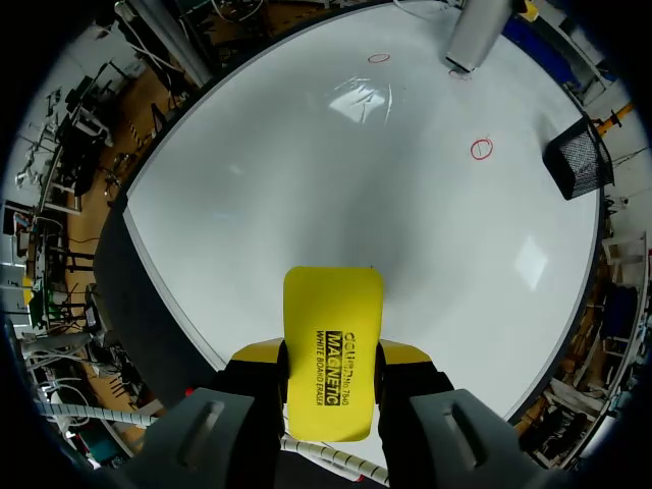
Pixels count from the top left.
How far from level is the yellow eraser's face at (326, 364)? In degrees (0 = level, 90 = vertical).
7°
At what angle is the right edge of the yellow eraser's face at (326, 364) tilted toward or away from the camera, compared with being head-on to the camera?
0°
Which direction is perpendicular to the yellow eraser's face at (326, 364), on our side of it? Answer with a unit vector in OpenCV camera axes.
x=-0.01, y=-0.19, z=-0.98
